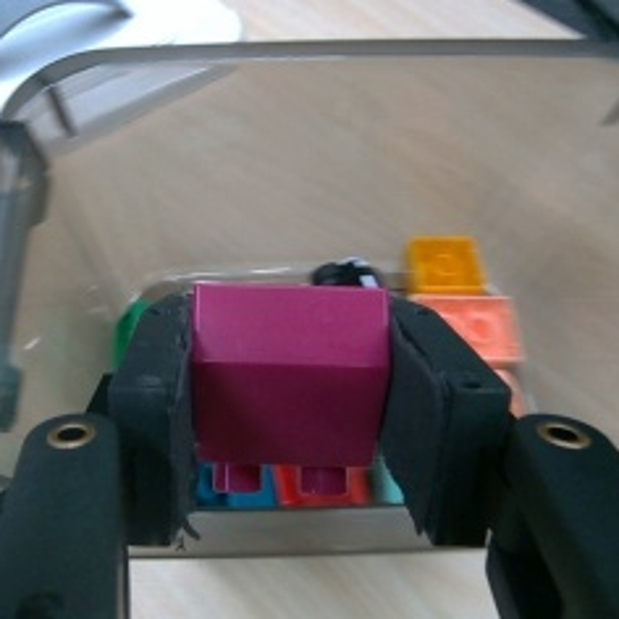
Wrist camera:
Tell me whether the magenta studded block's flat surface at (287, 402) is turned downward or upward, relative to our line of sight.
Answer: Down
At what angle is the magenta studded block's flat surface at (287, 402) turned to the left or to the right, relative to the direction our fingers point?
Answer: Left by 2 degrees
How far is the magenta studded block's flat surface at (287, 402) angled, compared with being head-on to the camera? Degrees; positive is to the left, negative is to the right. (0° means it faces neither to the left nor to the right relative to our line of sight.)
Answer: -3
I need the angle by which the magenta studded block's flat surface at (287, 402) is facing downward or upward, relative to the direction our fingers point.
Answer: Down by 8 degrees
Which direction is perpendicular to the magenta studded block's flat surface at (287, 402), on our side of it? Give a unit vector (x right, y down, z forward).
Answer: x=0.08, y=0.45, z=-0.89
